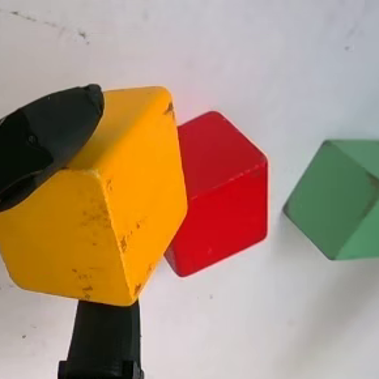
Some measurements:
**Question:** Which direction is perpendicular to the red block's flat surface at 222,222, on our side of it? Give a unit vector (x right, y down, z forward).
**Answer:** [0.48, 0.57, -0.67]

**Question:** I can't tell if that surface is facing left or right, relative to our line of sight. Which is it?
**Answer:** Right

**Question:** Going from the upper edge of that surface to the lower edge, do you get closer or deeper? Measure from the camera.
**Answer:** Deeper

